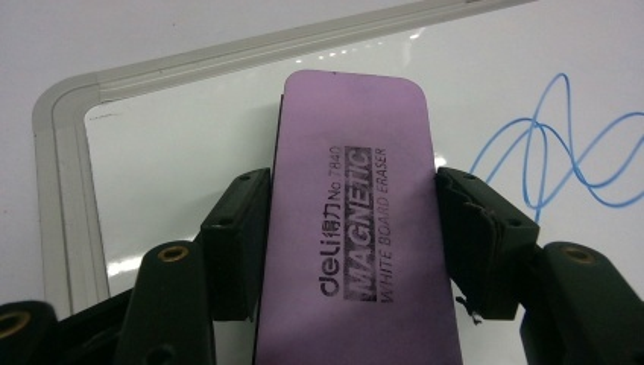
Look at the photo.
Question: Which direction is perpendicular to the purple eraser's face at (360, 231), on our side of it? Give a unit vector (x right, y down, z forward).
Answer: (0.06, -0.44, -0.90)

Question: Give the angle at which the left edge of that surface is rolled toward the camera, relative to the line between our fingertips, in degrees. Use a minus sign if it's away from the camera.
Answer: 4

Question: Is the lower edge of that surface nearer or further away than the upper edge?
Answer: nearer

